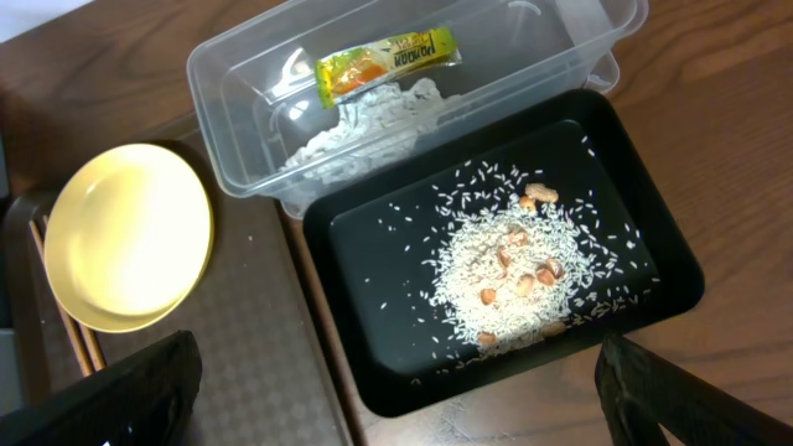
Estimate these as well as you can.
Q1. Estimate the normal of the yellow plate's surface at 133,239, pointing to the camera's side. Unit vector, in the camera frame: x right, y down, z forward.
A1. x=-0.15, y=-0.13, z=-0.98

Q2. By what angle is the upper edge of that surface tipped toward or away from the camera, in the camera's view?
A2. 8° away.

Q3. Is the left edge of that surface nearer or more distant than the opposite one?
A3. More distant.

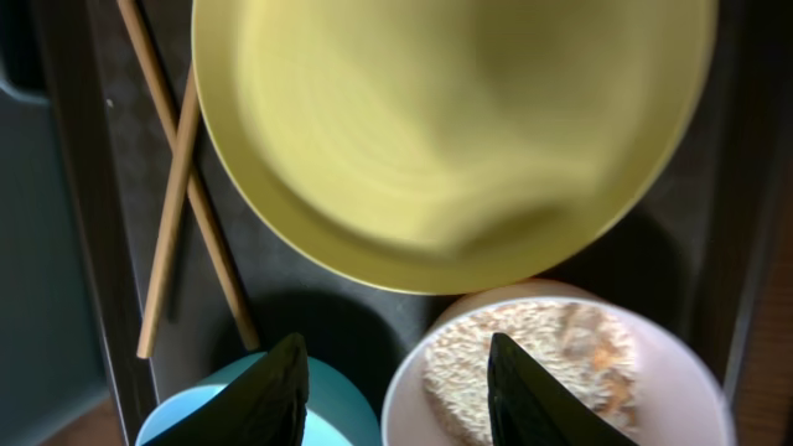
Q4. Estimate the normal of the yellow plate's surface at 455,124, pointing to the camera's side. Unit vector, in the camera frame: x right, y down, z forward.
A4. x=-0.14, y=0.23, z=-0.96

